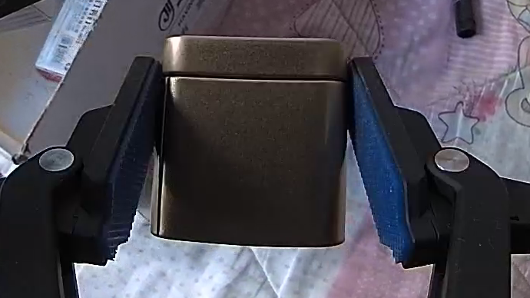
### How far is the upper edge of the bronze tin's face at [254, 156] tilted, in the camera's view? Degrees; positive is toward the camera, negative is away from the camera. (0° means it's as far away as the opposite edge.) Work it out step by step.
Normal (right, down, forward): (-0.02, 0.04, -1.00)
Result: 3

